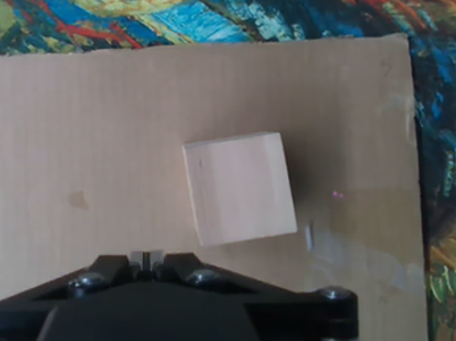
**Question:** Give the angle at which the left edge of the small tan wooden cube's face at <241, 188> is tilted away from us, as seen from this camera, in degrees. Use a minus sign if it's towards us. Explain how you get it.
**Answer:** Normal (right, down, forward): x=0.12, y=0.08, z=-0.99
Result: -8

